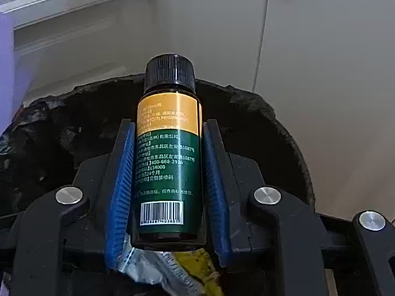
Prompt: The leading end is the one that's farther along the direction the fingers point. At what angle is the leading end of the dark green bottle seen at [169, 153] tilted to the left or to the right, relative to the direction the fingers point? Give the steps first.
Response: Ends: upper [165, 54]; lower [172, 251]
Axis, lower to upper (right, down, forward): (-0.08, -0.93, 0.36)
Fingers: (-0.07, -0.53, 0.85)
Result: 3 degrees to the left

